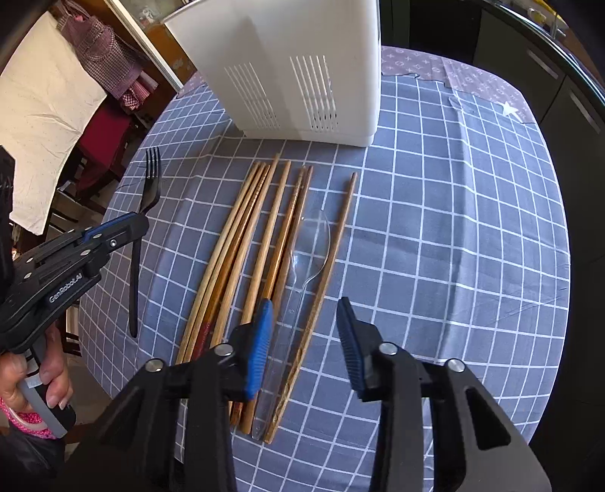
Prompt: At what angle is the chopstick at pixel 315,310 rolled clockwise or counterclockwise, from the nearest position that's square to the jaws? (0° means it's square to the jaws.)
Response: CW by 20 deg.

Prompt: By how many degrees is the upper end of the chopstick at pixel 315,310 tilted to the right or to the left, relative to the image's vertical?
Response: Right by 18 deg.

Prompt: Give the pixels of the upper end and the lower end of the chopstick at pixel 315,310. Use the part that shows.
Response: 355,172 and 266,443

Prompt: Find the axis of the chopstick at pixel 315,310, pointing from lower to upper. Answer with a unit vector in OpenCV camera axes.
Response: [0.31, -0.93, 0.20]

